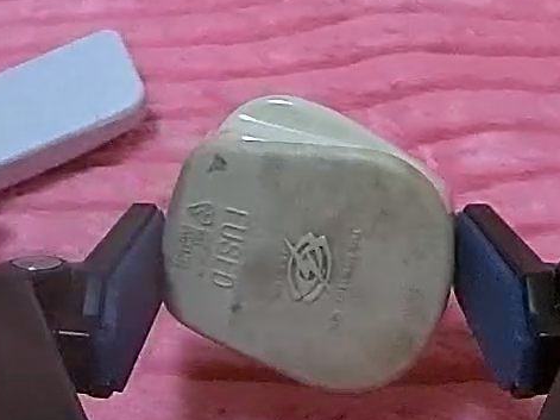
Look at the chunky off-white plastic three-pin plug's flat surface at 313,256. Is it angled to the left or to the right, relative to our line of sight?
left

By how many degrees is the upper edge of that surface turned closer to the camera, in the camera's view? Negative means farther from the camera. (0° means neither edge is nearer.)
14

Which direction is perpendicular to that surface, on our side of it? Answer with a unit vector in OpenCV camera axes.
[-0.18, 0.19, -0.97]

